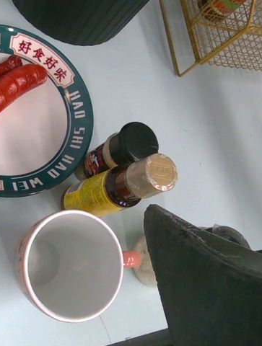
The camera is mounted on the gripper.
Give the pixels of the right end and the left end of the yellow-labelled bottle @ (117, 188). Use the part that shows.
(177, 170) and (62, 205)
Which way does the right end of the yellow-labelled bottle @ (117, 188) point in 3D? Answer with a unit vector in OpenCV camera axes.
x=0.62, y=-0.22, z=-0.75
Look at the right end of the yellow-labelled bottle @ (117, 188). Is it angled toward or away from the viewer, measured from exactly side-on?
Toward the viewer
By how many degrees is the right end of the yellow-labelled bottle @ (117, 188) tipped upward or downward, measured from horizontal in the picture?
17 degrees upward
